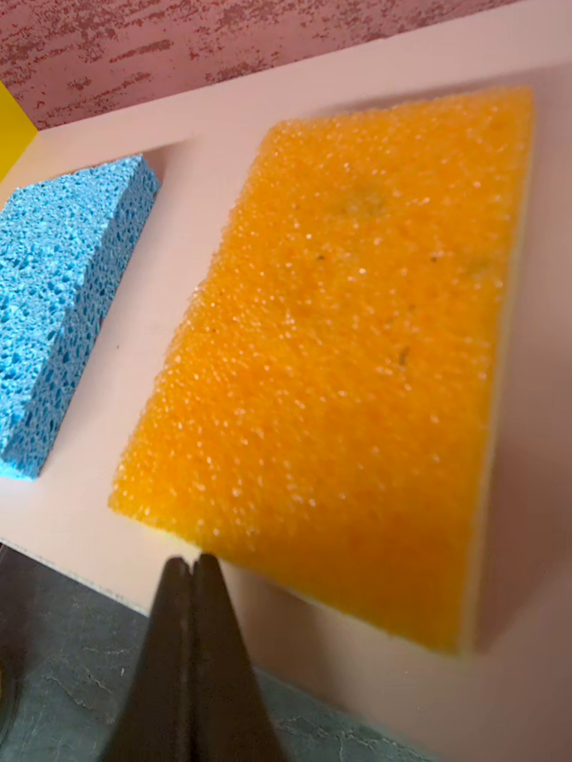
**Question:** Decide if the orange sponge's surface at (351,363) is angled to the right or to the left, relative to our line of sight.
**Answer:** Left.

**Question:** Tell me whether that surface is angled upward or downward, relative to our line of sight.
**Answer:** Up.

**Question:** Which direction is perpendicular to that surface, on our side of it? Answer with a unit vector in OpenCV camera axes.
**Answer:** x=-0.28, y=-0.48, z=-0.83

